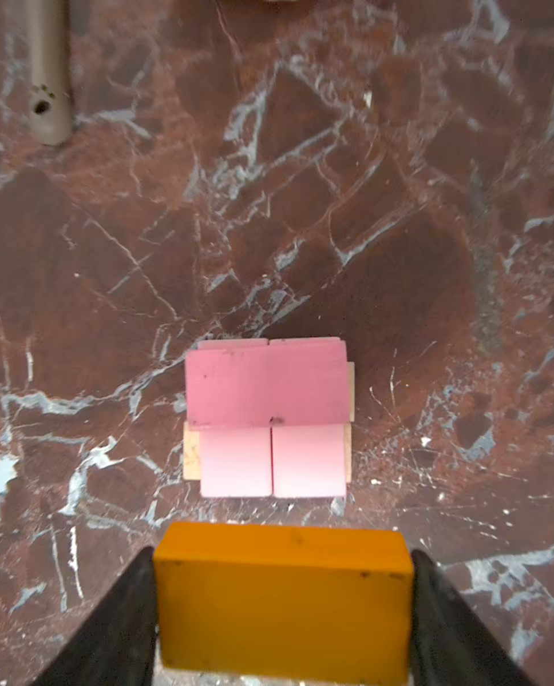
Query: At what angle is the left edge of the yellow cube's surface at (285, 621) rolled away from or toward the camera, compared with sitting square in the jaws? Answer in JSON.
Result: {"direction": "away", "degrees": 6}
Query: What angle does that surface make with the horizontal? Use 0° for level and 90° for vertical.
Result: 7°.
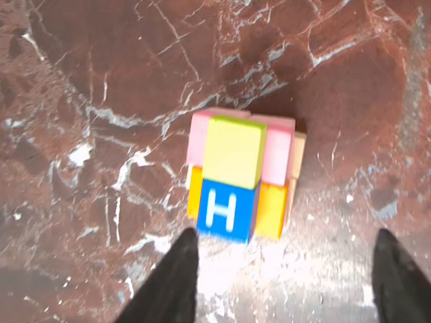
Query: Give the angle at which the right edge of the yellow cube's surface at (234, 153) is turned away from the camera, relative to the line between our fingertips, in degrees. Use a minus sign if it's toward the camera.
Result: -11
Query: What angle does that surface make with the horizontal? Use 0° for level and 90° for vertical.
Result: 0°.
